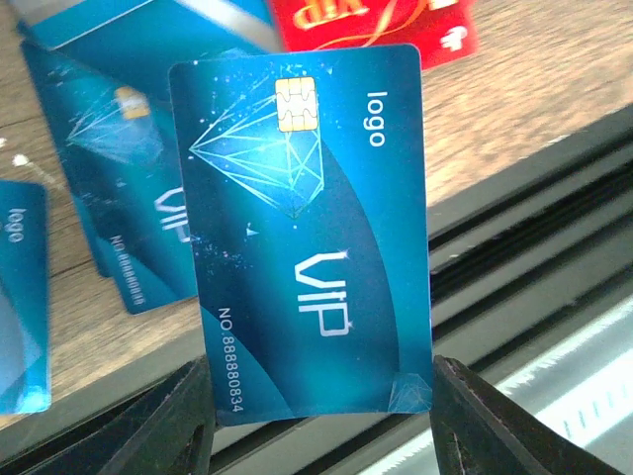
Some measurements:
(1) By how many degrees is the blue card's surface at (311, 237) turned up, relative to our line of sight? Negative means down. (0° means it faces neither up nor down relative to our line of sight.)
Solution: -9
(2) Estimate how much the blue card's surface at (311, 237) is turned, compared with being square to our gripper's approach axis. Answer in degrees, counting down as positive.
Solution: -15
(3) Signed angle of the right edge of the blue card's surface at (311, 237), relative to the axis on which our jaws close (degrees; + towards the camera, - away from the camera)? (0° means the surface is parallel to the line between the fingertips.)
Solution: -1
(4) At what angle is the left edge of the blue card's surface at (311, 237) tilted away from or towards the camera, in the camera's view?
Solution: Away from the camera by 1°.
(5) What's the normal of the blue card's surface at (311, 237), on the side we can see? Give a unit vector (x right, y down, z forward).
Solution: (0.00, 0.16, -0.99)
